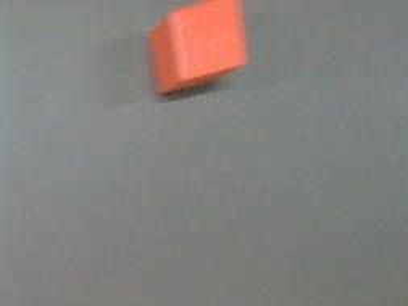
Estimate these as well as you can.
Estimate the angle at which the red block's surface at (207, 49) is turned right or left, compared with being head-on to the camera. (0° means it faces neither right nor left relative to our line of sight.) right by 22°
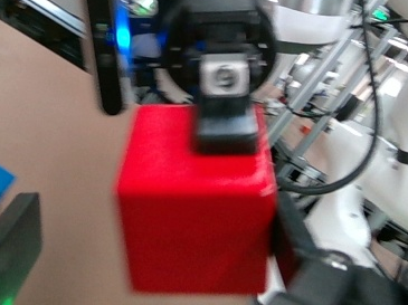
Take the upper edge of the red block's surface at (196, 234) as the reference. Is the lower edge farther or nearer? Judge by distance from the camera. farther
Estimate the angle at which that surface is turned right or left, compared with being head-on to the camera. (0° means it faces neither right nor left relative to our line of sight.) left by 2°
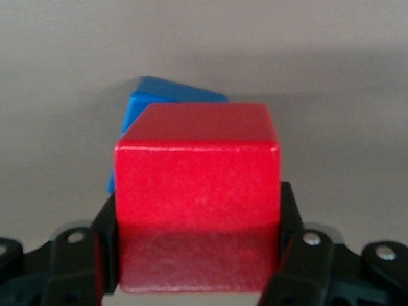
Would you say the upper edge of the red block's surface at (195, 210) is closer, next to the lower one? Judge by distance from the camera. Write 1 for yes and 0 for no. 1
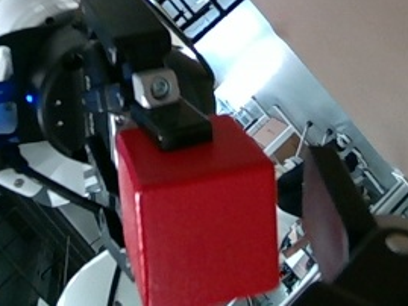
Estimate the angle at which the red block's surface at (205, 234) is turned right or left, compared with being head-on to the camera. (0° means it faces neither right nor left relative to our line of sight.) right by 18°
